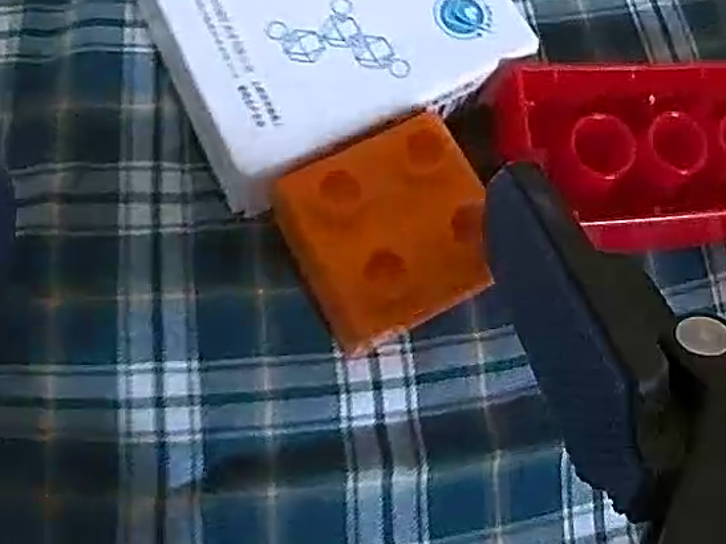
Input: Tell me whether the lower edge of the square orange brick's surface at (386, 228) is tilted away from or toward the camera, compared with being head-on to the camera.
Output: Toward the camera
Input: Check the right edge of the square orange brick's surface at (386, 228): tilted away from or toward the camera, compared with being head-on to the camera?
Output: Away from the camera
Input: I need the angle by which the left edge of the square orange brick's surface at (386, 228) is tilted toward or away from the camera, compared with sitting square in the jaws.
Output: Away from the camera by 2 deg
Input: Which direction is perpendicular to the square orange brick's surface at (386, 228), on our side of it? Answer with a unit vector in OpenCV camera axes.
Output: [0.12, -0.21, -0.97]
